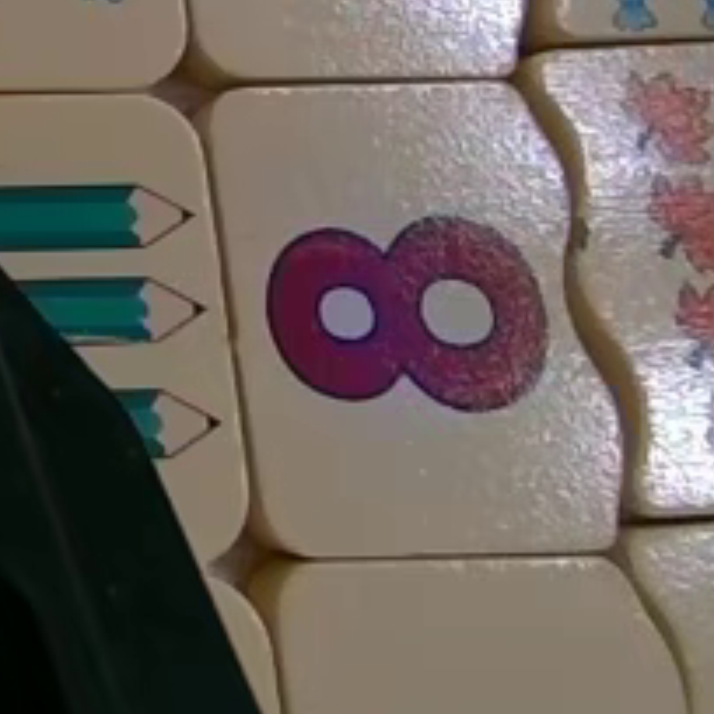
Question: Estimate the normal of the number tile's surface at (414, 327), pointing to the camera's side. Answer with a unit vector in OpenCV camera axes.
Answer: x=0.46, y=-0.07, z=-0.88

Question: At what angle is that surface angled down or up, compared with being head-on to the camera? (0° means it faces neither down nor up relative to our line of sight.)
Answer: Up by 6 degrees

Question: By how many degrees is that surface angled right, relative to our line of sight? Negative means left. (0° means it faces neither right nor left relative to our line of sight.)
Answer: 30

